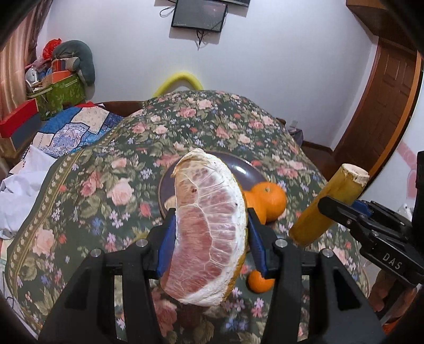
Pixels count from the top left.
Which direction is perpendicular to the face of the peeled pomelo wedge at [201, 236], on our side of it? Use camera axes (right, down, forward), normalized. [-0.31, -0.34, -0.89]
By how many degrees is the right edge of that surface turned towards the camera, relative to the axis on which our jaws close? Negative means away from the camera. 19
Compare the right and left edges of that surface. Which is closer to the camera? right
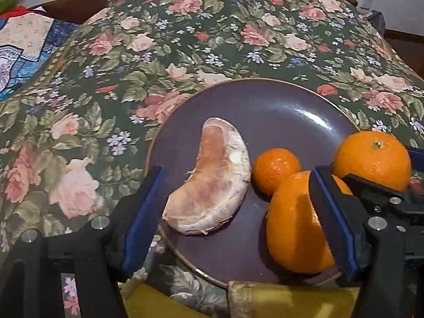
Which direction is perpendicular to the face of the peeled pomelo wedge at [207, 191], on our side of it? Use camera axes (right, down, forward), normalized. [-0.16, -0.58, -0.80]
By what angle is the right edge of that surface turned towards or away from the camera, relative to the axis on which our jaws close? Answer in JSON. {"direction": "towards", "degrees": 5}
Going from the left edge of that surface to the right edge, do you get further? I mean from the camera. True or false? false
